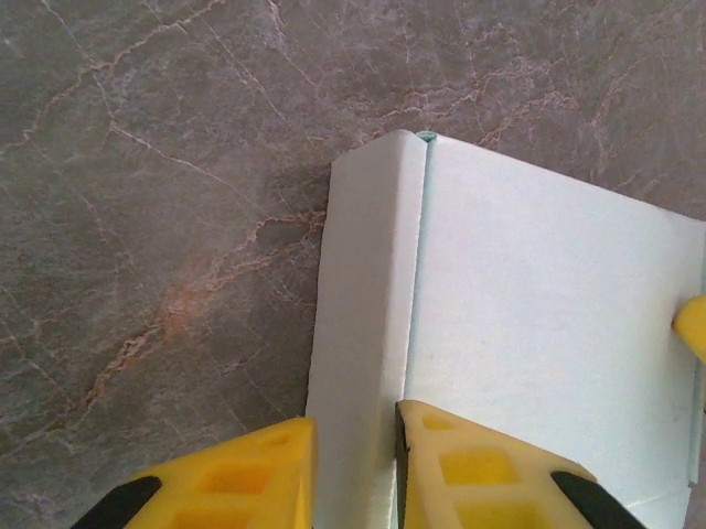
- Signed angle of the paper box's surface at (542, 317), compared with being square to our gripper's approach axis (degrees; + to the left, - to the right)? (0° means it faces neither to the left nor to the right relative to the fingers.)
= -33
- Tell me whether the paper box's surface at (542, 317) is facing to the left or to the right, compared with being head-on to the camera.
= To the right
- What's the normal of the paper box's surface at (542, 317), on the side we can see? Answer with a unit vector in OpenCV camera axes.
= x=0.51, y=0.03, z=-0.86
